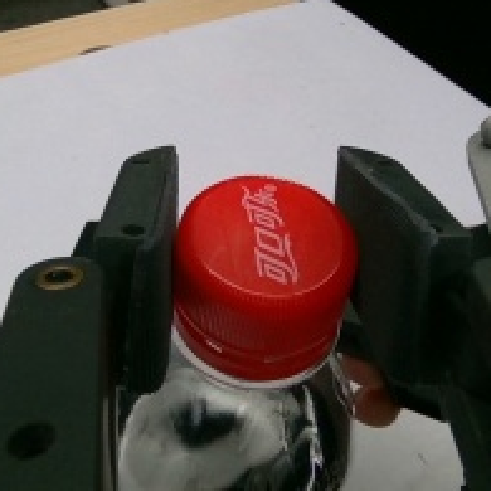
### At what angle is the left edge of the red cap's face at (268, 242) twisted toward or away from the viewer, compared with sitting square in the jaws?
5° toward the viewer

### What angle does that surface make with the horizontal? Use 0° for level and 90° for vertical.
5°

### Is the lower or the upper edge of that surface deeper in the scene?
the upper edge

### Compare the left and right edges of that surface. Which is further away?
the right edge

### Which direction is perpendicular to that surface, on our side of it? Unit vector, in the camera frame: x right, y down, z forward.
[0.13, -0.67, -0.73]

